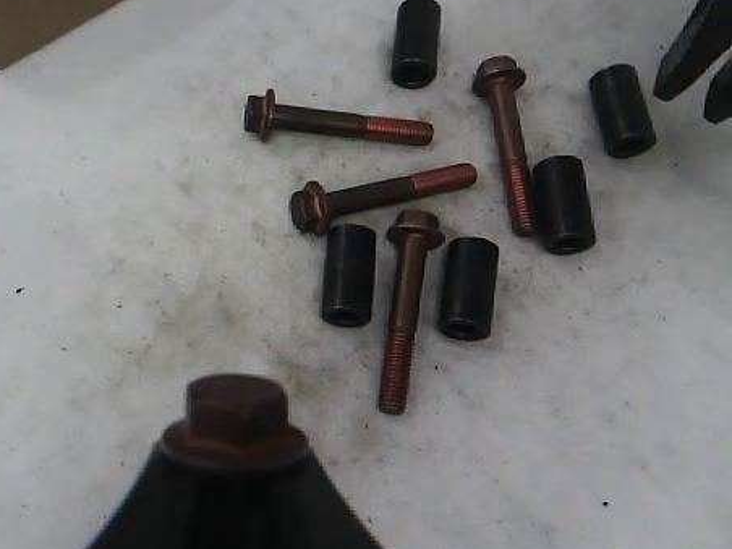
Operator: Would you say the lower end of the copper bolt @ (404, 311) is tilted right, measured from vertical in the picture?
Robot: no
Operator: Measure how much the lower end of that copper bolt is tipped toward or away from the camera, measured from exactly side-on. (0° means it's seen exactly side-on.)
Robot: 20 deg toward the camera
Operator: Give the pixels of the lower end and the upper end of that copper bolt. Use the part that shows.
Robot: (390, 414) and (419, 209)
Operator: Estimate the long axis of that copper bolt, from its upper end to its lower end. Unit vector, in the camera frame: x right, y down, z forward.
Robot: [-0.14, 0.92, -0.37]
